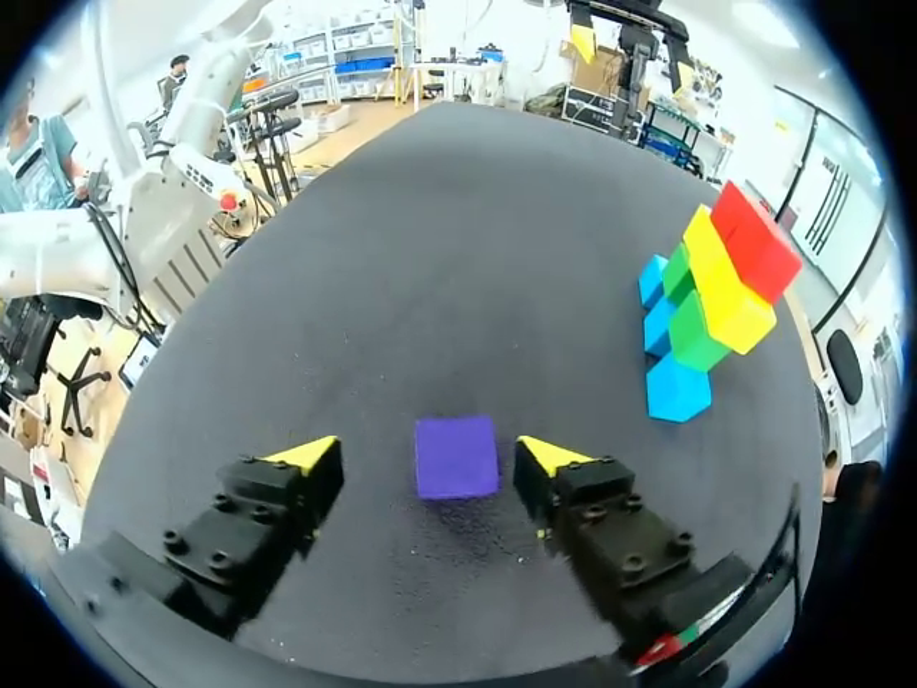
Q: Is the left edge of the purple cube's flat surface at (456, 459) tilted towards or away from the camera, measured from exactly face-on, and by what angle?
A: 3° towards.
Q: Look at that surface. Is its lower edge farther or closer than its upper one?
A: Closer.
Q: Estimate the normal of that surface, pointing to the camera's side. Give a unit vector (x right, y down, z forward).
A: x=0.06, y=-0.51, z=-0.86
